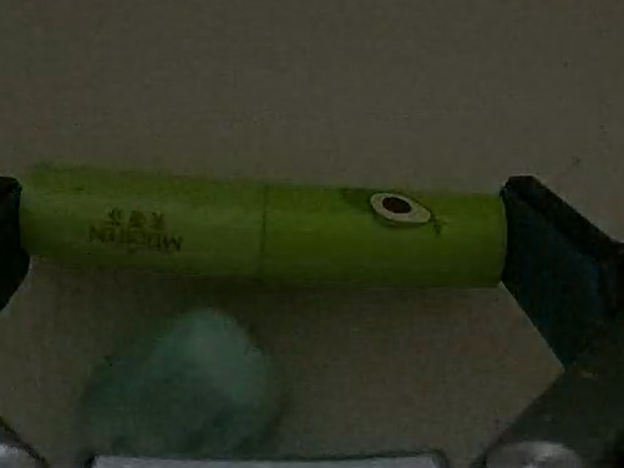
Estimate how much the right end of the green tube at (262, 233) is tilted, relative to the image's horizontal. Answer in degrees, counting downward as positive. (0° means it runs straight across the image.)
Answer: 4
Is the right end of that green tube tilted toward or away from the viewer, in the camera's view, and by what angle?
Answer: Away from the viewer by 1°
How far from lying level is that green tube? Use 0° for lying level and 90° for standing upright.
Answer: 1°
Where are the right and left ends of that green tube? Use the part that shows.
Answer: (505, 243) and (20, 210)
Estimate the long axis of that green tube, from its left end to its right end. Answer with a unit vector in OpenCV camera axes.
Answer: [1.00, 0.06, 0.06]
